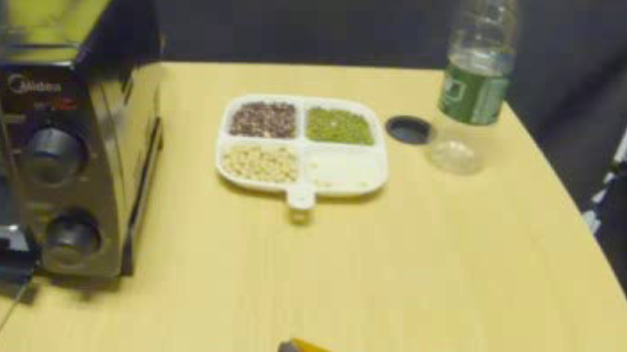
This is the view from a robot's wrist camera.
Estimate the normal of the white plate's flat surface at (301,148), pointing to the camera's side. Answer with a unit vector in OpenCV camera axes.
[0.12, -0.73, -0.67]
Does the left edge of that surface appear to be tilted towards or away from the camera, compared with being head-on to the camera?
towards
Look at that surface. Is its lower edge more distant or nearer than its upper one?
nearer
